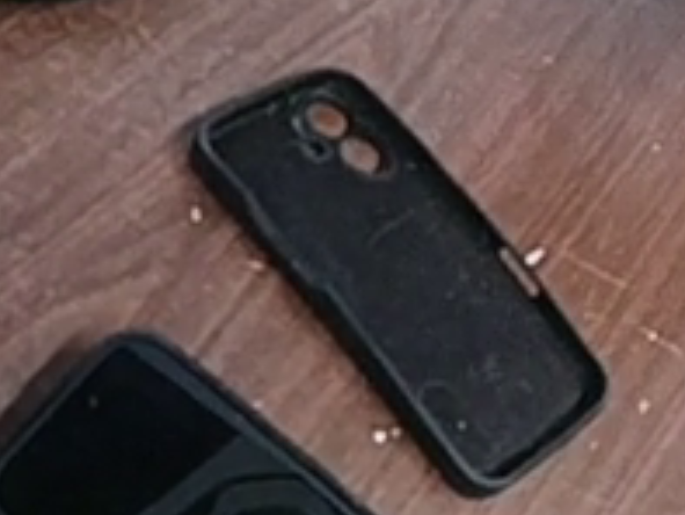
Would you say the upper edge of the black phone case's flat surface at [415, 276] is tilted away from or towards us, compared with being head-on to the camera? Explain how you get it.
Normal (right, down, forward): [0.38, -0.52, -0.76]
Result: Away.
